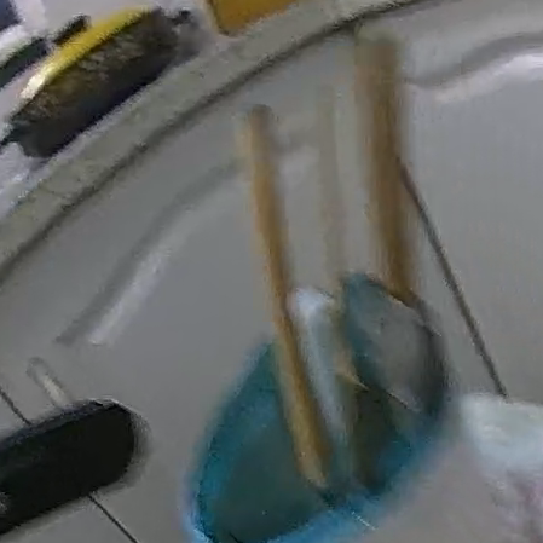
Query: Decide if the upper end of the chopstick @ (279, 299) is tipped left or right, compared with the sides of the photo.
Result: left
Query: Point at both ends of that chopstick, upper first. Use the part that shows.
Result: (257, 105) and (320, 492)
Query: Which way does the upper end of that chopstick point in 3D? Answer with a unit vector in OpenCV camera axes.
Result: [-0.21, -0.98, 0.01]
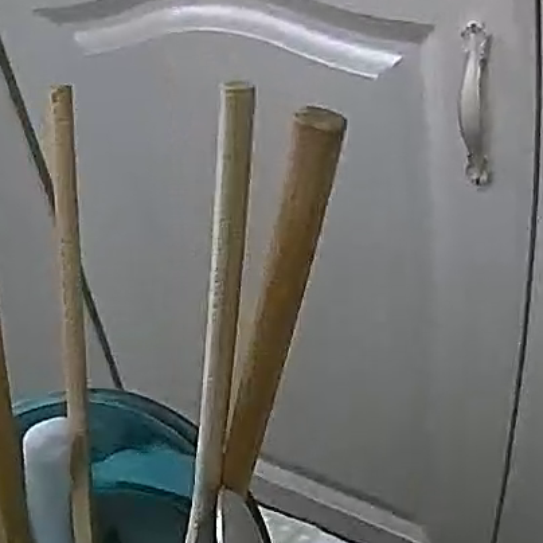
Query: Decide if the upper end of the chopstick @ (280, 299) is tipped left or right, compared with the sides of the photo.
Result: right
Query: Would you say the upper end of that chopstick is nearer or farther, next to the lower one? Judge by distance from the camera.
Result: nearer
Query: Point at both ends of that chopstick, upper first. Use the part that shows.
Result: (325, 108) and (230, 489)
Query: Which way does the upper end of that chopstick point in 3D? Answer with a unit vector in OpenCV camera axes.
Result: [0.19, -0.78, -0.60]
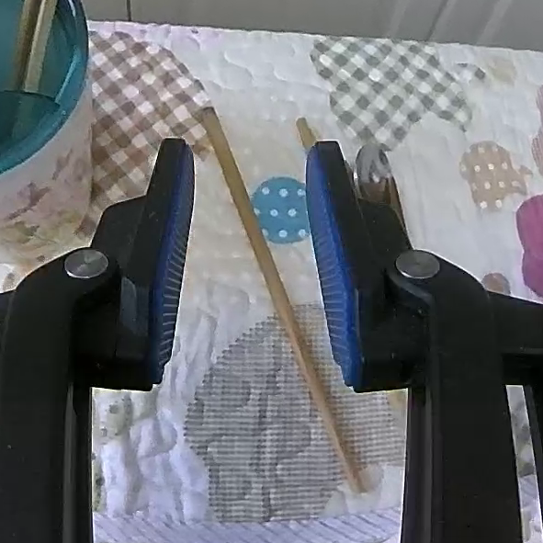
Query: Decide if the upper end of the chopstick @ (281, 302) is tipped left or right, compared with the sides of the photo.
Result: left
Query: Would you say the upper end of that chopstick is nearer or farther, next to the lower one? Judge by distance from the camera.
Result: farther
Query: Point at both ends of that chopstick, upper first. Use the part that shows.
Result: (207, 107) and (359, 491)
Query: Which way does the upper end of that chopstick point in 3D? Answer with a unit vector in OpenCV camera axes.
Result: [-0.34, -0.90, 0.25]
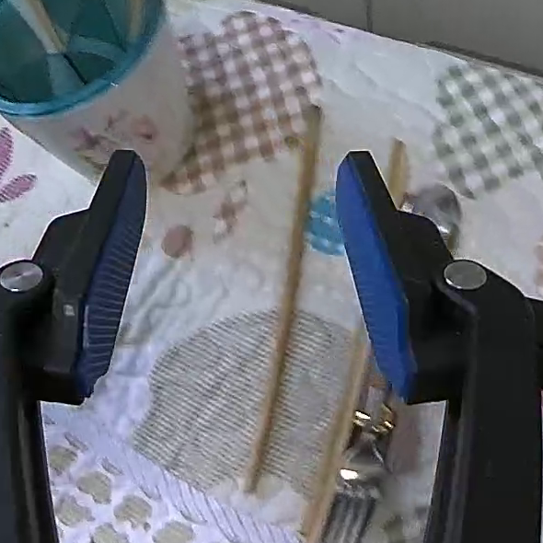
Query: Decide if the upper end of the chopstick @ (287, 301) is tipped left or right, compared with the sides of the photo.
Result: right
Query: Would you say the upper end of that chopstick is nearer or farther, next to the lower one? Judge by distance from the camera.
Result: farther
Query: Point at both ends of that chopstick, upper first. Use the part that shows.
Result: (315, 106) and (252, 492)
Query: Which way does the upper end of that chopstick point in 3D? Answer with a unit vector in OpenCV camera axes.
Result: [0.15, -0.96, 0.25]
